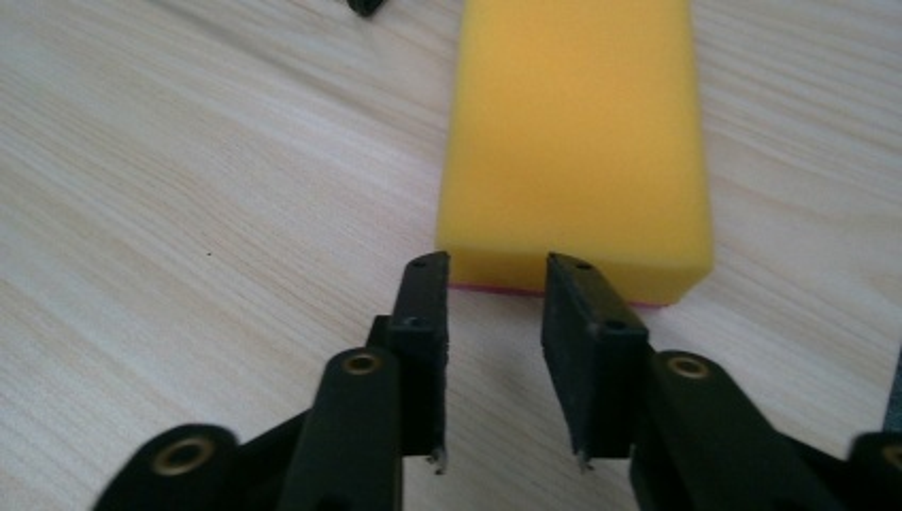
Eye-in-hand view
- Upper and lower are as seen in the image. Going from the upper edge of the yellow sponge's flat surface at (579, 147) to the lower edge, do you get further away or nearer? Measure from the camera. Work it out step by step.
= Normal (right, down, forward): x=-0.02, y=-0.35, z=-0.94
Result: Nearer
